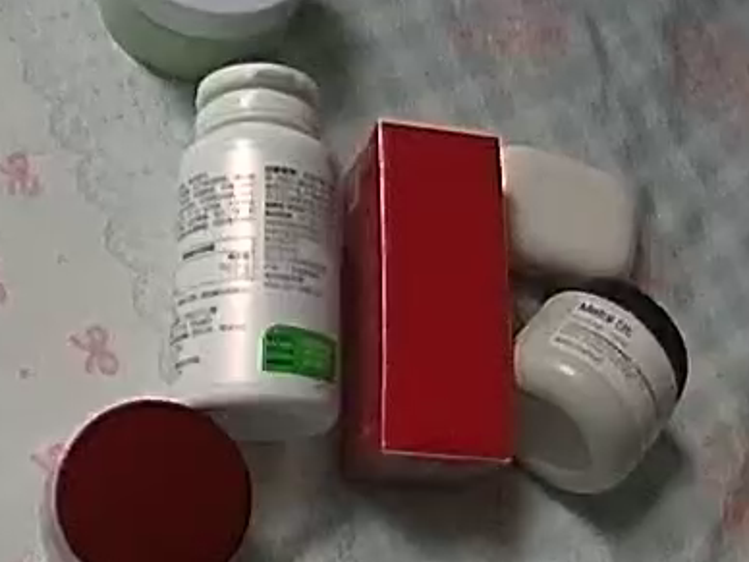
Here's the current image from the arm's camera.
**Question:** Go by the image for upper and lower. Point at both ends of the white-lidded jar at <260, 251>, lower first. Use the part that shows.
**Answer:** <251, 439> and <263, 62>

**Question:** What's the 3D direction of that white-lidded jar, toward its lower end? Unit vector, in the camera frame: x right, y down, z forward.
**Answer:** [0.00, 0.93, -0.37]

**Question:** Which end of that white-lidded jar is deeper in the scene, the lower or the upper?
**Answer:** upper

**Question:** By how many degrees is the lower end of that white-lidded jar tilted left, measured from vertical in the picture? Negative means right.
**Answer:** 2

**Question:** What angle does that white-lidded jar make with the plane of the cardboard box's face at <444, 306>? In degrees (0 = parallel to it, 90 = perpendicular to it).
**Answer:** 1°

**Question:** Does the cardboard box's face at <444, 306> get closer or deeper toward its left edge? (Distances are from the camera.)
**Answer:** closer

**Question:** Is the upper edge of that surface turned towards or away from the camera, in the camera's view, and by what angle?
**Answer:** away by 20°

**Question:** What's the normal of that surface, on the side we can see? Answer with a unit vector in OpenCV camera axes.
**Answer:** [0.33, -0.34, -0.88]

